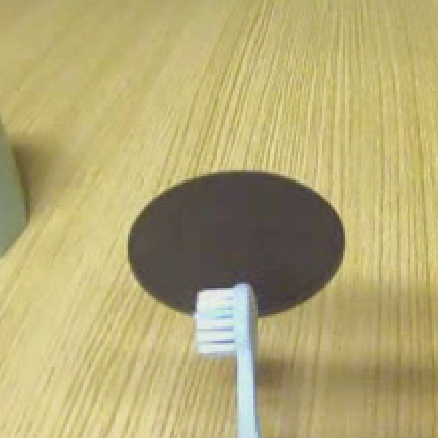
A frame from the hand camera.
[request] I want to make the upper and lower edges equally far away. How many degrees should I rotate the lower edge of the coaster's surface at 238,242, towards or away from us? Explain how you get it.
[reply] Normal (right, down, forward): (-0.07, -0.72, -0.69)
Result: turn it away from us by 44°
